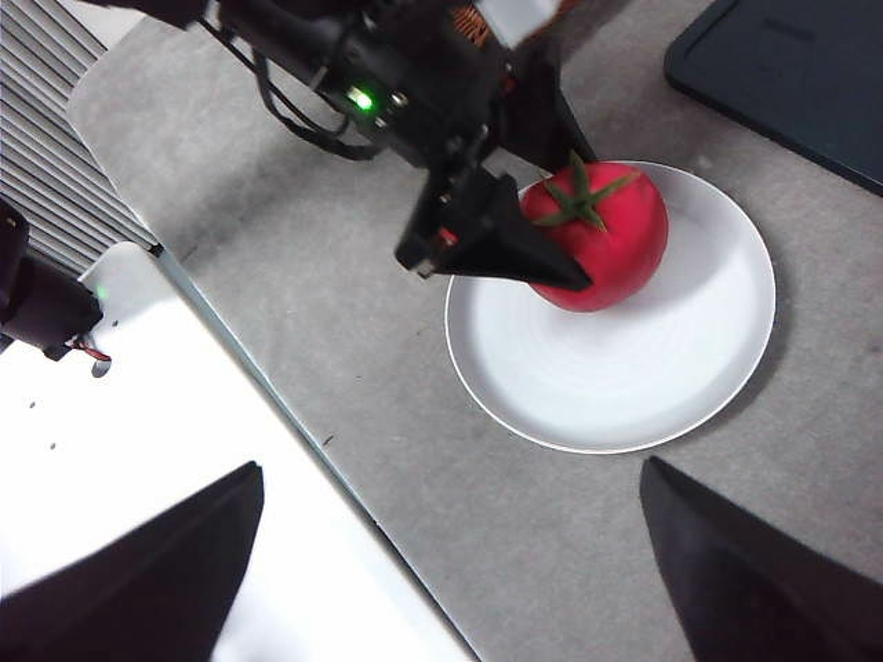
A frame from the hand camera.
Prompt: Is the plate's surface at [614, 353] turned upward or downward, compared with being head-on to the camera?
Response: Upward.

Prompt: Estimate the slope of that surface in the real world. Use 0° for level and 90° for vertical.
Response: 0°.

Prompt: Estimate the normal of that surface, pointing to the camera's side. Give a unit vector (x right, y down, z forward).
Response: x=-0.36, y=-0.37, z=-0.86

